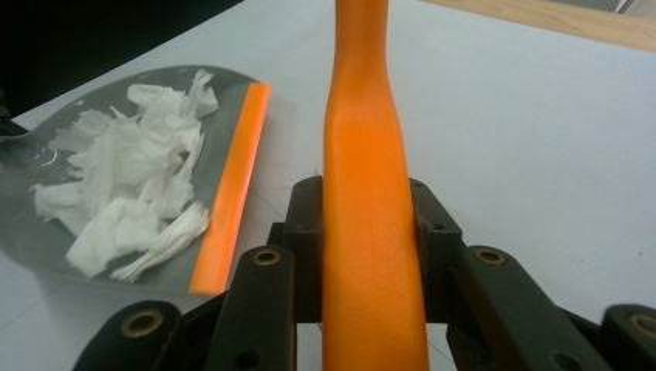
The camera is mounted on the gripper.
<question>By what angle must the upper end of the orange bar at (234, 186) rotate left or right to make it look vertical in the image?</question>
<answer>turn it left by 15 degrees</answer>
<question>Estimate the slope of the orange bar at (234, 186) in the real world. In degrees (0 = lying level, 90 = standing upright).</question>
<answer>3 degrees</answer>
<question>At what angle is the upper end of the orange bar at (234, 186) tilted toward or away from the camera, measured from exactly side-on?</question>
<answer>away by 36 degrees</answer>
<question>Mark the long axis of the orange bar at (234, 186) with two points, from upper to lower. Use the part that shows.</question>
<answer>(261, 83) and (206, 294)</answer>
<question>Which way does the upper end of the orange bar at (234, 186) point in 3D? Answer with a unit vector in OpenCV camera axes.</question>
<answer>x=0.05, y=-0.82, z=0.58</answer>
